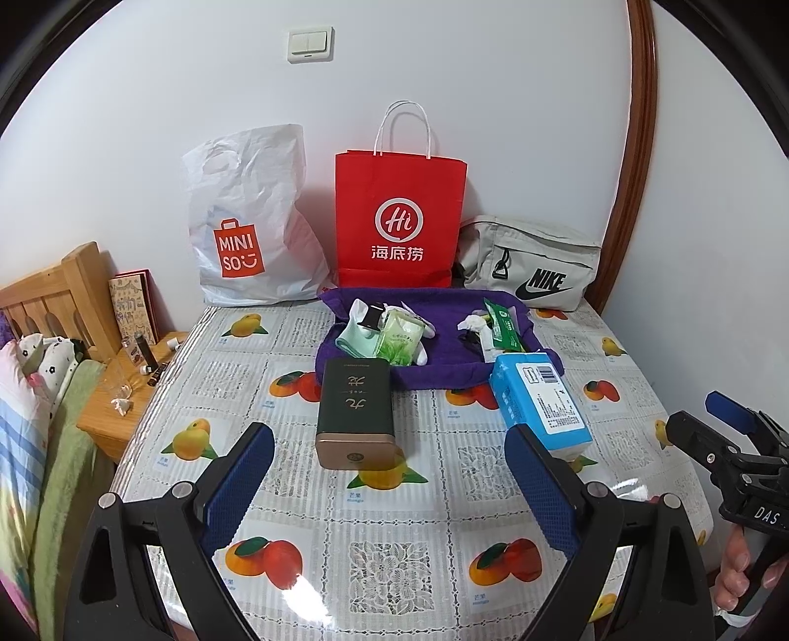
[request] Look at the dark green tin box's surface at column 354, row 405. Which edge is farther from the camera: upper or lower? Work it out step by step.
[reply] Normal (right, down, forward): (0.08, -0.80, -0.60)
Result: Upper
